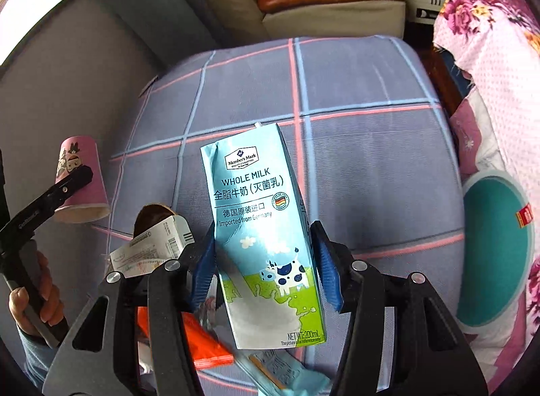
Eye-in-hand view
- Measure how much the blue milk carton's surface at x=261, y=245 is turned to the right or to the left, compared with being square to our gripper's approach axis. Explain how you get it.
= Normal (right, down, forward): (-0.20, -0.16, -0.97)
Fingers: (-0.02, -0.36, 0.93)
Result: left by 15 deg
